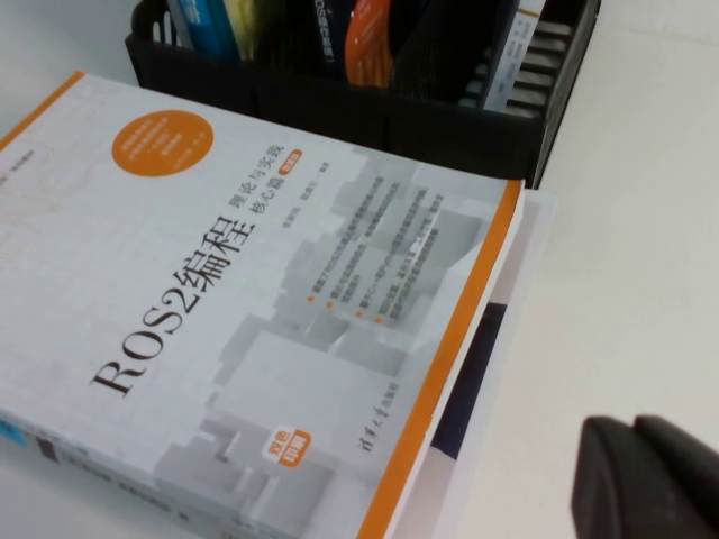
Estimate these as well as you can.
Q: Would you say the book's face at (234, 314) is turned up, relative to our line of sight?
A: Yep.
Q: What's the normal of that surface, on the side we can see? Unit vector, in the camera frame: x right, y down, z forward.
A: x=-0.02, y=-0.63, z=-0.78
